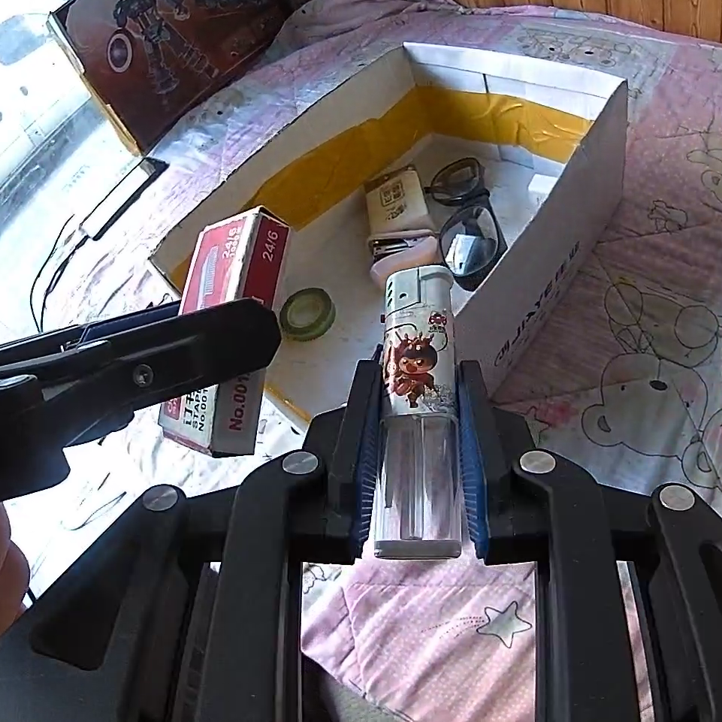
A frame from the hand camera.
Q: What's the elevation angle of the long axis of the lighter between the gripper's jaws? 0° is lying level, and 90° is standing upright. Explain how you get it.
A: Ends: upper column 414, row 265; lower column 423, row 558
Axis, lower to upper (right, down, forward): (0.04, -0.90, 0.44)
Up: (-0.35, -0.45, -0.82)
Result: 1 degree
